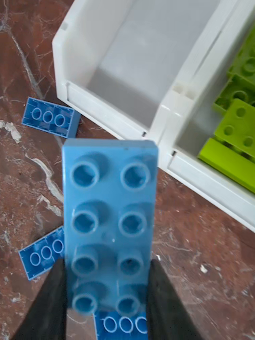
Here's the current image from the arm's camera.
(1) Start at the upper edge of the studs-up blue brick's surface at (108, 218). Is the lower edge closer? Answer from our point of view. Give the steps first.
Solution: Normal (right, down, forward): (0.05, 0.31, -0.95)
Result: no
